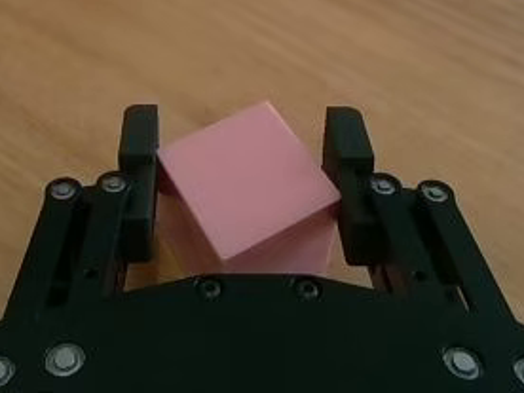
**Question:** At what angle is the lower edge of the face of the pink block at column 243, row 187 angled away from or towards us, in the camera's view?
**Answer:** 35 degrees towards us

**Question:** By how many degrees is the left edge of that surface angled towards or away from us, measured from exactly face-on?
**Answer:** 1 degree towards us

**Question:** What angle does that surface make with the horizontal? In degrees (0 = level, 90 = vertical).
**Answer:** 4 degrees

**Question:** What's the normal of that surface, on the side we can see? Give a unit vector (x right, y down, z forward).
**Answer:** [0.04, -0.57, -0.82]

